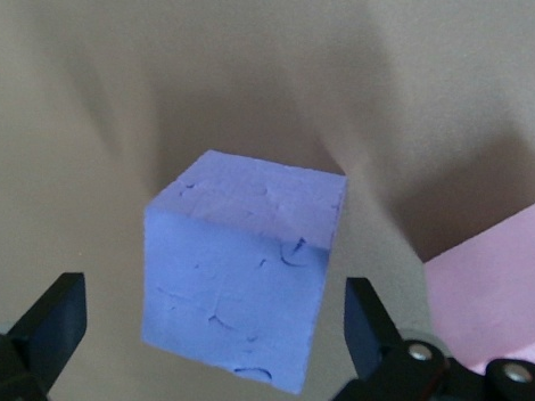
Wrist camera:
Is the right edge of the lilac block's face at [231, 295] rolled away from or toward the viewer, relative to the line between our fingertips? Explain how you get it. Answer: Normal (right, down, forward): [-0.22, 0.42, -0.88]
Line between the fingertips: [1.00, -0.02, 0.05]
Result: toward
